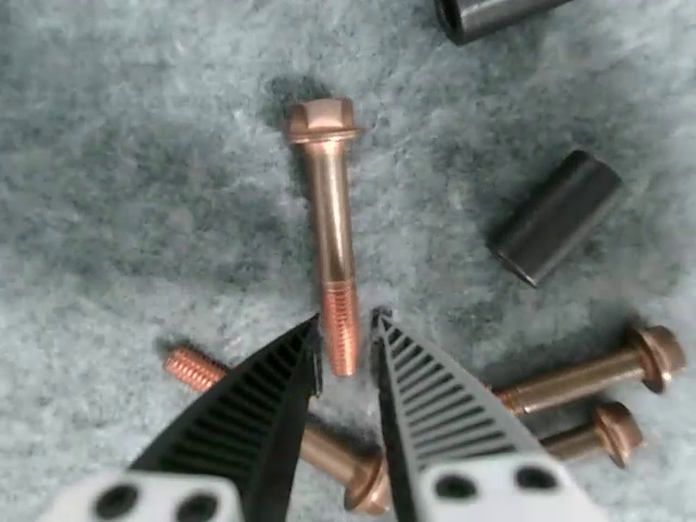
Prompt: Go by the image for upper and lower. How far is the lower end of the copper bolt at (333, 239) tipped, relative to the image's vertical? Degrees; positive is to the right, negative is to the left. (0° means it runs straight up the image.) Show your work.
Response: Ends: lower (345, 376); upper (322, 99)
Result: 5

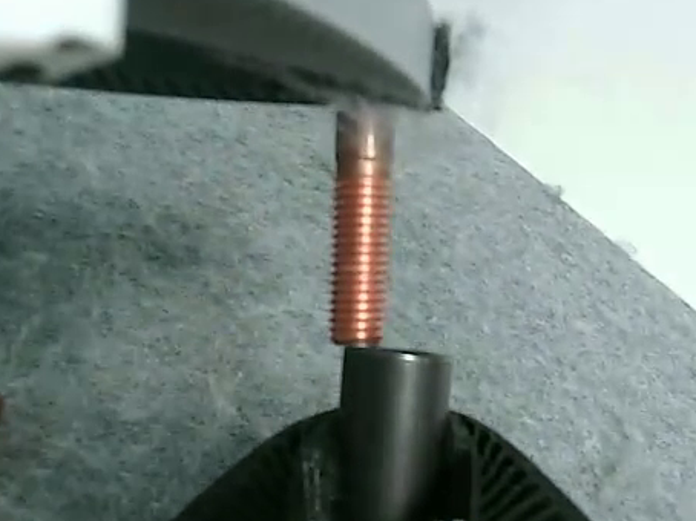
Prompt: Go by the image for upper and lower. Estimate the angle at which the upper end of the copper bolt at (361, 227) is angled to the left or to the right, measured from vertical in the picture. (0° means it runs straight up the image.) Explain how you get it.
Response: Ends: upper (366, 106); lower (355, 344)
Result: 3 degrees to the right

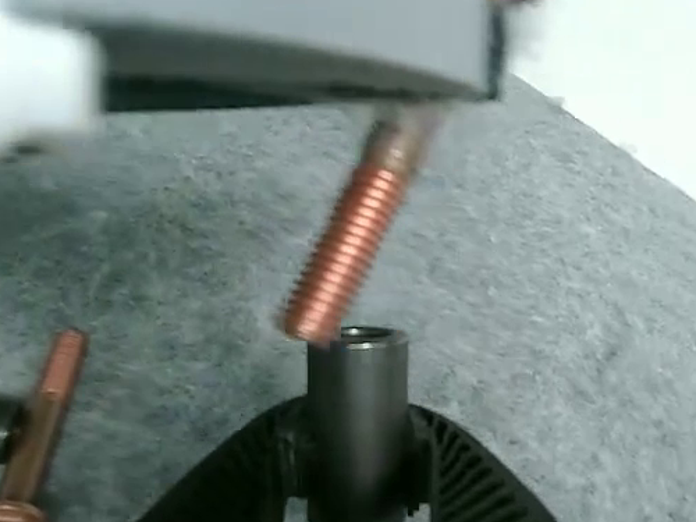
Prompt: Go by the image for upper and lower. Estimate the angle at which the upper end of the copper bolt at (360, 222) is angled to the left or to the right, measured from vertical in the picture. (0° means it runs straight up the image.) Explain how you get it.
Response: Ends: upper (419, 98); lower (303, 341)
Result: 25 degrees to the right

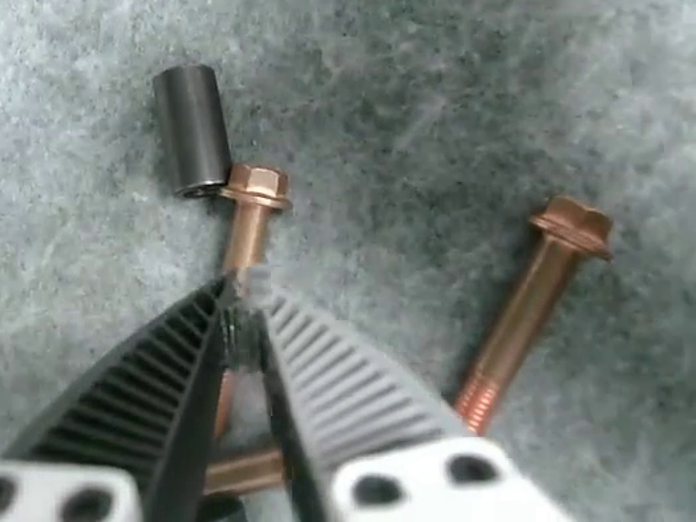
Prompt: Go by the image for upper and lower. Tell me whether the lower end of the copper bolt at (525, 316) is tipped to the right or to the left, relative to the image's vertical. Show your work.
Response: Ends: lower (462, 423); upper (590, 206)
Result: to the left

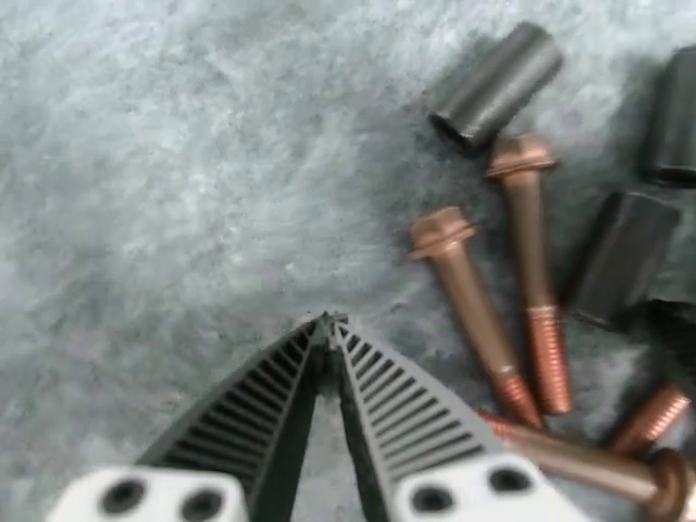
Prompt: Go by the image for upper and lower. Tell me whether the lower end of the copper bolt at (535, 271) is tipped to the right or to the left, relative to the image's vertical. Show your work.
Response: Ends: lower (557, 413); upper (515, 135)
Result: to the right

